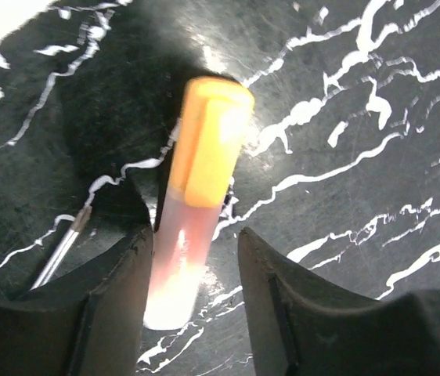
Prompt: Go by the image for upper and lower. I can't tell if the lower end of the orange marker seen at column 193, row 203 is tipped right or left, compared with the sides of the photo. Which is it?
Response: Left

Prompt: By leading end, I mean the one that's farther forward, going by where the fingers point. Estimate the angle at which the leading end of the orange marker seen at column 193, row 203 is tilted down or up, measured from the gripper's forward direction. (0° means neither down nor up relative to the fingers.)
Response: 70° up

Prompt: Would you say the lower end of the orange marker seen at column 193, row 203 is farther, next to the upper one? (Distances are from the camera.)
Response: Yes

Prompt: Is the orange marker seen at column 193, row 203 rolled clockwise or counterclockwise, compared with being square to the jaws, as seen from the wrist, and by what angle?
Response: 13° clockwise

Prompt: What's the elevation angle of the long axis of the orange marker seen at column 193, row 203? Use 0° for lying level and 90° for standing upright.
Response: 3°

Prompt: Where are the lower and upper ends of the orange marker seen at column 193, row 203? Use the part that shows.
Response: column 162, row 332 and column 223, row 79

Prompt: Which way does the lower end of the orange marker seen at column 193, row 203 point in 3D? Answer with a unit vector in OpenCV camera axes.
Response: x=-0.24, y=0.85, z=0.47

